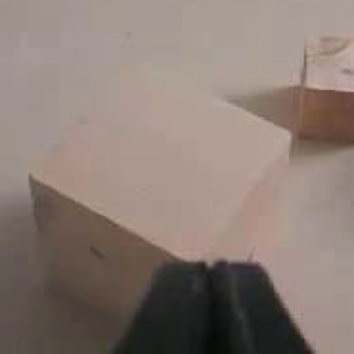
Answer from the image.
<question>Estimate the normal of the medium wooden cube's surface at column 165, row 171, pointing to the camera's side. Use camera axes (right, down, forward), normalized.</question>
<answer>(0.00, -0.62, -0.78)</answer>
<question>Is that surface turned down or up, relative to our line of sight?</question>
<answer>Up</answer>
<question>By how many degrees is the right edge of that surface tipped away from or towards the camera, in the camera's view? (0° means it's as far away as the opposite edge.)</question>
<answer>1 degree towards</answer>
